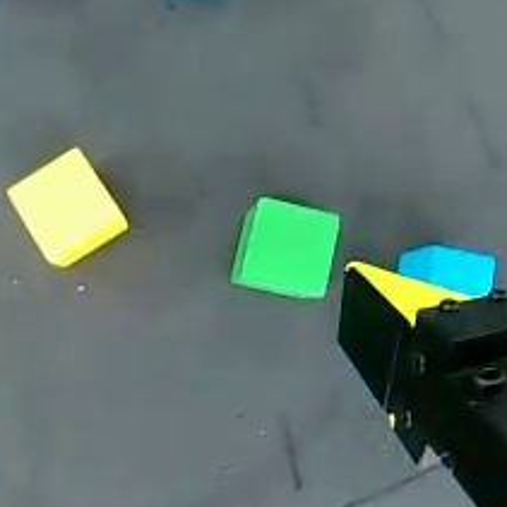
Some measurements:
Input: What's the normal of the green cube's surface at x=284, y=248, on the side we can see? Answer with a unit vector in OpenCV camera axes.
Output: x=0.17, y=-0.08, z=-0.98
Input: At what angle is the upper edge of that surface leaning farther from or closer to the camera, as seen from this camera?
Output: 5° farther
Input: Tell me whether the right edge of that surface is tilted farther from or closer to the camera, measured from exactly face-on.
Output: farther
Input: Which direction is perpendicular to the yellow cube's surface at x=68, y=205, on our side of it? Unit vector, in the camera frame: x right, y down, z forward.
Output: x=0.19, y=-0.09, z=-0.98
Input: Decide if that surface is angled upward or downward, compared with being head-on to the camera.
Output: up
